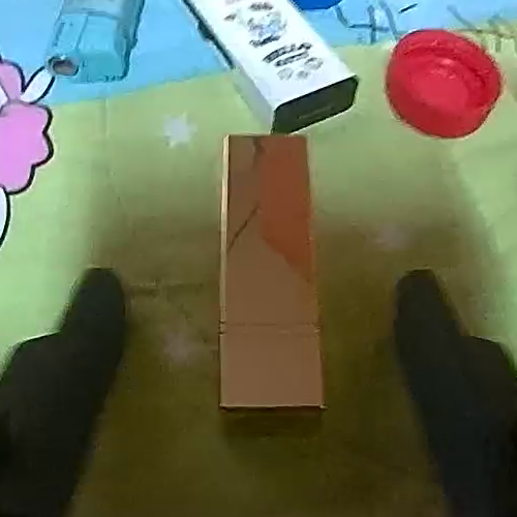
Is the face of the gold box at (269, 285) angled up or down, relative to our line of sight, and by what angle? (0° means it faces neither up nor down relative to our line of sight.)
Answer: 25° up
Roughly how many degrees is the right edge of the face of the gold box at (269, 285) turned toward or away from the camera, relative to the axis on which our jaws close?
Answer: 1° away
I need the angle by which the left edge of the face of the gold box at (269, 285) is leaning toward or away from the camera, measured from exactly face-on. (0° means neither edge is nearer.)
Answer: 2° toward
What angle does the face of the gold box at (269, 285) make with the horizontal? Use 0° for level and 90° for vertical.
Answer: 2°
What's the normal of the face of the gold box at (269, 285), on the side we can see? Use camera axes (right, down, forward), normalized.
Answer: (0.02, -0.46, -0.89)
